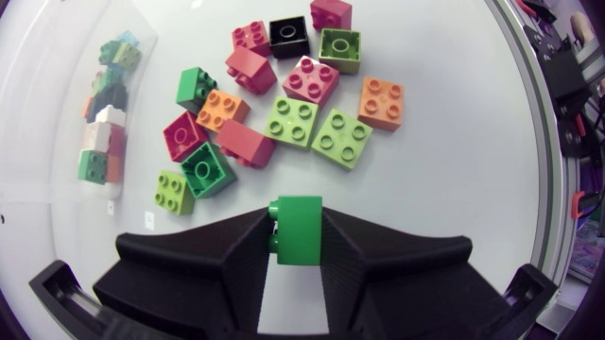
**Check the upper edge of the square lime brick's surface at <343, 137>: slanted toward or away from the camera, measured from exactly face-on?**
Away

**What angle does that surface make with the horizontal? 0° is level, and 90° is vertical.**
1 degree

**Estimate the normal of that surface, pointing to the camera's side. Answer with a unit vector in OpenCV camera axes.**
x=-0.14, y=-0.12, z=-0.98

